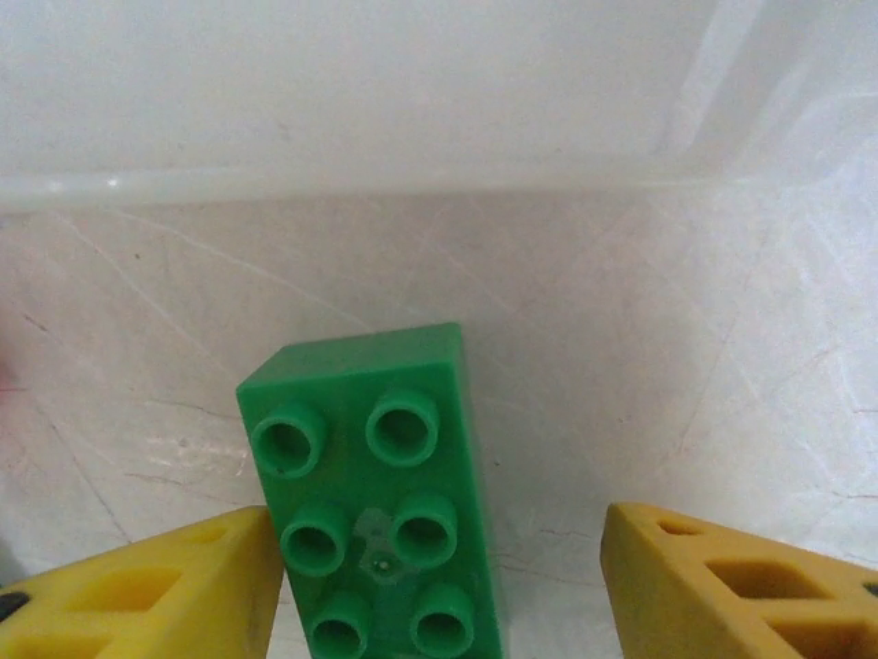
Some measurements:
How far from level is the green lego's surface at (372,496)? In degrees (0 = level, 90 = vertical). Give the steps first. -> Normal (right, down, forward): (-0.05, 0.28, -0.96)
Up: (-0.08, 0.27, -0.96)
Result: 2°
